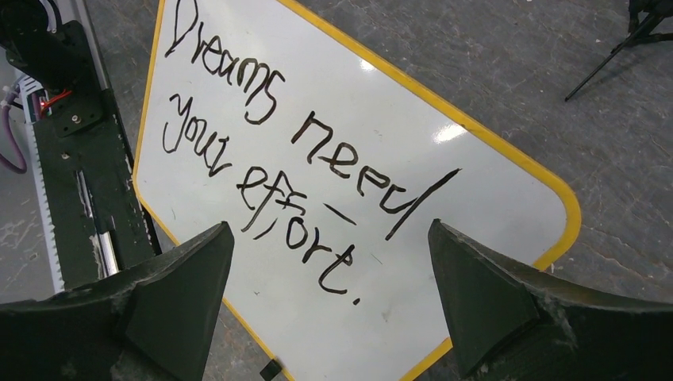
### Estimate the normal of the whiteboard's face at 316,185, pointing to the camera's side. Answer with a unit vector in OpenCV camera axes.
x=-0.54, y=0.24, z=-0.81

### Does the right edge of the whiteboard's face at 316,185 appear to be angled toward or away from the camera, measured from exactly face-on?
Toward

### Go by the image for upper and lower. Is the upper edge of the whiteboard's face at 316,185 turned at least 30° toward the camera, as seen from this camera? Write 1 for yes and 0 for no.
0

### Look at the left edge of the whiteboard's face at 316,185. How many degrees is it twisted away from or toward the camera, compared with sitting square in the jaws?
33° away

